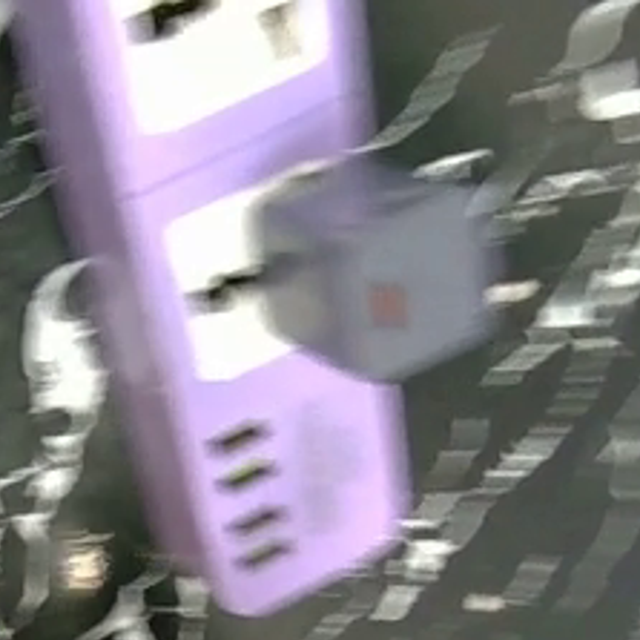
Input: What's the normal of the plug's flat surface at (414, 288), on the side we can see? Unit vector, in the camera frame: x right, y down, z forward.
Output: (0.53, 0.23, -0.82)
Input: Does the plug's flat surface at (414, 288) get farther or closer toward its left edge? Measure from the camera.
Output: closer
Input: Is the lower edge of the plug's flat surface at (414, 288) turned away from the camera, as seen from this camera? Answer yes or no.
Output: yes
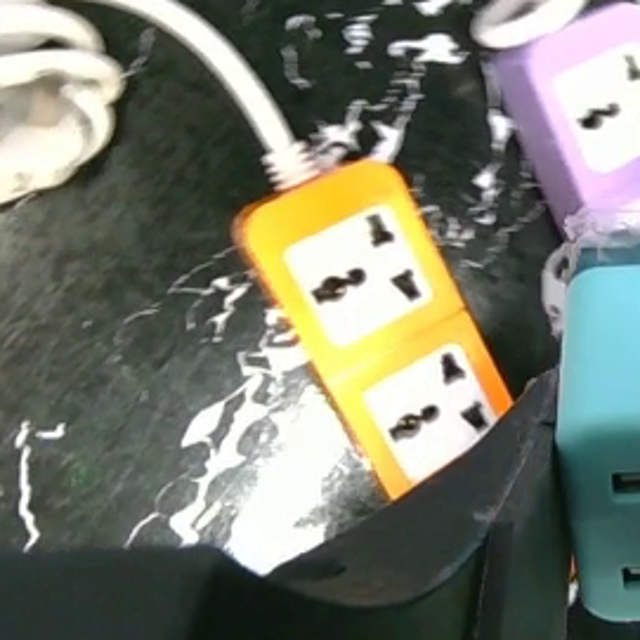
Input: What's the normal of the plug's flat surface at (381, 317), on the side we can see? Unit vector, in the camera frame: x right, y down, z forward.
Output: (0.17, 0.10, -0.98)
